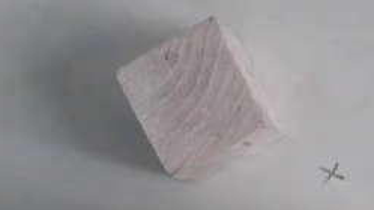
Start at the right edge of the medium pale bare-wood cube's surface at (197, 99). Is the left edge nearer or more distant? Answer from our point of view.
More distant

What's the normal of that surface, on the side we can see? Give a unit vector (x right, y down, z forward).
(-0.26, -0.11, -0.96)

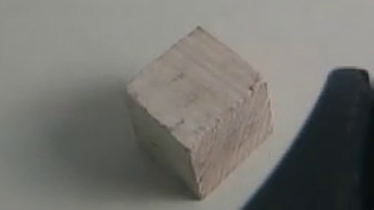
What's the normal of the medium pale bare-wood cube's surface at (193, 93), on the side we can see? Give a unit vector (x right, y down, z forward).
(-0.13, -0.54, -0.83)

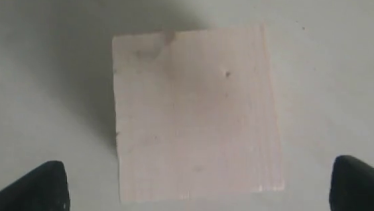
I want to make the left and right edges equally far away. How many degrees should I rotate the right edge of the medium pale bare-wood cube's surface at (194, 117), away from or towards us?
Turn it 1 deg towards us

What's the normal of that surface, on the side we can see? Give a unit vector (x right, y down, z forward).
(0.00, -0.12, -0.99)

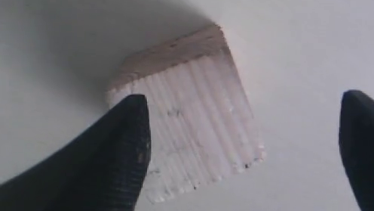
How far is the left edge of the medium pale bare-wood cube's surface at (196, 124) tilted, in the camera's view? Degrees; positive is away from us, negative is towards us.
-1

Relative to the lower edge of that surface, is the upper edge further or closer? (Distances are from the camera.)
Closer

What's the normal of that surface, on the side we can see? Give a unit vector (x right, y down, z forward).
(0.00, 0.37, -0.93)

